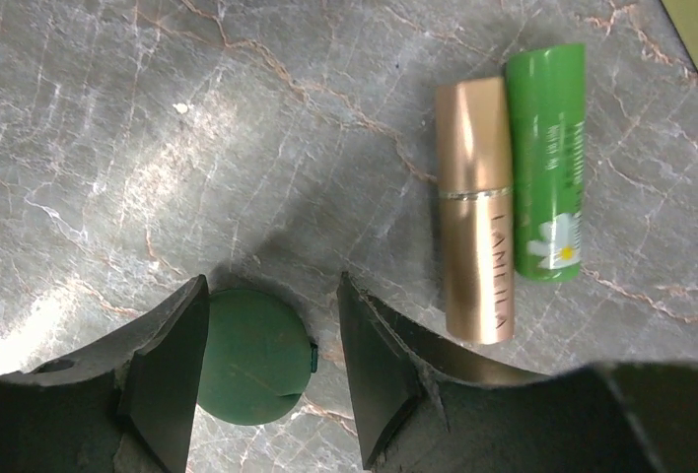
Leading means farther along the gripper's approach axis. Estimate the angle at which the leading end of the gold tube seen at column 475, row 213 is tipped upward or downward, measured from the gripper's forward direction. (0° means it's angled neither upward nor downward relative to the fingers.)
Up by 50°

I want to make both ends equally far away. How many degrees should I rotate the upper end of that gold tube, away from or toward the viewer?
Turn it away from the viewer by 11°

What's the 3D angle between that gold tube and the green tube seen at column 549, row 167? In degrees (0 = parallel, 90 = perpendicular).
5°

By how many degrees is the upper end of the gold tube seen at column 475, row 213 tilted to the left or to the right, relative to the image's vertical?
Left by 3°

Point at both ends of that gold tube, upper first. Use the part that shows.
column 467, row 81 and column 483, row 343

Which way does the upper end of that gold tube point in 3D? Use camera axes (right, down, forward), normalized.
[-0.11, -0.97, -0.20]

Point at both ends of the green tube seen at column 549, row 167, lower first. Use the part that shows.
column 546, row 280 and column 551, row 47

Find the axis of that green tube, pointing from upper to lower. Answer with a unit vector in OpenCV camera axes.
[0.10, 0.96, 0.28]

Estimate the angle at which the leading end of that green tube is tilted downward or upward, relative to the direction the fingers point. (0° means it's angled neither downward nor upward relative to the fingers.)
Up by 55°

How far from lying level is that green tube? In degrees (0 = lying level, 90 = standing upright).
2°

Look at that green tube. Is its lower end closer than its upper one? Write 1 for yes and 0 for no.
0

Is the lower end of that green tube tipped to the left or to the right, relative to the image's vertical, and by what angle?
Left by 1°

